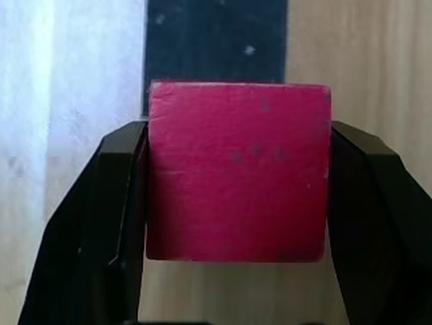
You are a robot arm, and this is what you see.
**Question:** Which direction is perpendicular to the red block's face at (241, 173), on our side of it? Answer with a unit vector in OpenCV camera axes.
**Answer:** (0.05, 0.11, -0.99)

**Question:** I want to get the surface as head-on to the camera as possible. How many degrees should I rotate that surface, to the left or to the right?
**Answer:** turn it left by 6 deg

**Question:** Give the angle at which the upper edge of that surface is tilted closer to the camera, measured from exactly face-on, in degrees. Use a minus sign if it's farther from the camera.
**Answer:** 7

